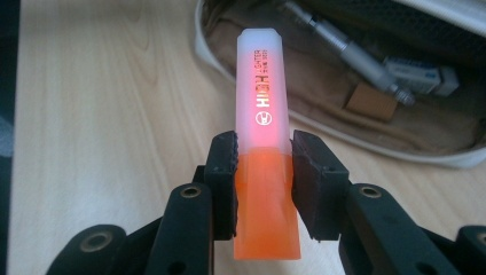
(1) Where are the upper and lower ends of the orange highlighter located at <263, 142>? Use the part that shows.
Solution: <258, 28> and <267, 259>
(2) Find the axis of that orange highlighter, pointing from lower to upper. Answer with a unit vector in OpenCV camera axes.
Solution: [0.00, -0.89, 0.45]
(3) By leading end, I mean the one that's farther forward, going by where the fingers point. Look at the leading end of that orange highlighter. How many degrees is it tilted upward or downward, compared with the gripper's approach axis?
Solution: upward by 46°
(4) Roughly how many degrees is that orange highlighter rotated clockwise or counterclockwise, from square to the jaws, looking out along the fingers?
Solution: 0°
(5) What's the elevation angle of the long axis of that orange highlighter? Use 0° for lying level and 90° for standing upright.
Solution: 1°
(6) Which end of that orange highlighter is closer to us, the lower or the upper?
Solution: the lower end
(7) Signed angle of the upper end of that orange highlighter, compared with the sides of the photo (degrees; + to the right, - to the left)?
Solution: -2
